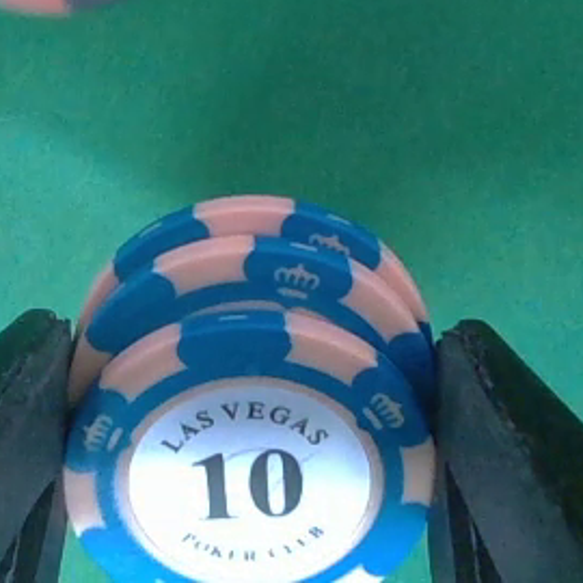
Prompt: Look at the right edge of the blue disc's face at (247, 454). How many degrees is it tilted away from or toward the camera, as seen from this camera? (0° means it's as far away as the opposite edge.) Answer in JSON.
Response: {"direction": "none", "degrees": 0}

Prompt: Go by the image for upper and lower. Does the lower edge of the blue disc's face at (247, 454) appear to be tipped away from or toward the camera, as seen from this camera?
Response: away

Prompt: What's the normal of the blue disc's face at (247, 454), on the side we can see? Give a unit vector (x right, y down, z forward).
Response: x=0.05, y=0.55, z=-0.84

